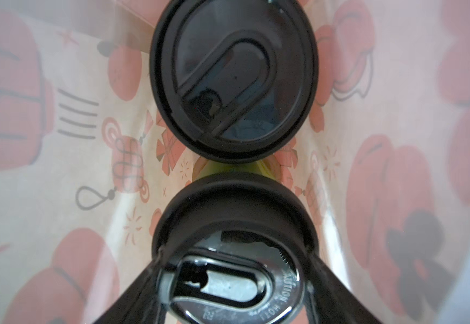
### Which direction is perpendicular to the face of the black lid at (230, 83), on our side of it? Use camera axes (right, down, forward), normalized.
(0.00, 0.38, -0.92)

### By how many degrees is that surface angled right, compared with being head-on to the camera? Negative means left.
-2

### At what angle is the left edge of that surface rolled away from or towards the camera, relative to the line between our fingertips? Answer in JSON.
{"direction": "away", "degrees": 1}

